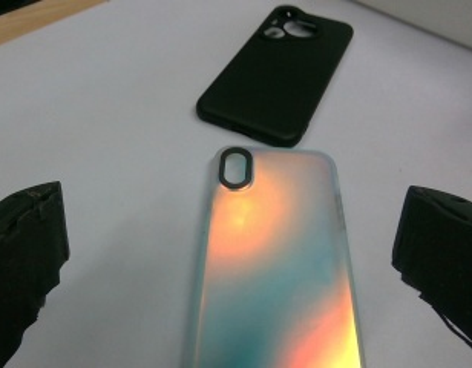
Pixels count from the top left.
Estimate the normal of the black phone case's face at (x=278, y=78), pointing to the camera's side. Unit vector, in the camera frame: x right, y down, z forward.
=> [0.10, -0.57, -0.82]
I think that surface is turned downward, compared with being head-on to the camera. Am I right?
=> No
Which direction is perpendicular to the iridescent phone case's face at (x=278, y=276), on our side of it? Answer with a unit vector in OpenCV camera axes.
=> [0.07, -0.58, -0.81]
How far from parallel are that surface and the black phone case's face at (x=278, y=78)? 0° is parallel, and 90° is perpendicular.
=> 2 degrees
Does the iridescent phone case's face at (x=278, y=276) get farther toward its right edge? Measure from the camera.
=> Yes
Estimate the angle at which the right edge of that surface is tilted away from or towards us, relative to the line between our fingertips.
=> 1 degree towards
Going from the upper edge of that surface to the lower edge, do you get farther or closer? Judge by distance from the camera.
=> Closer
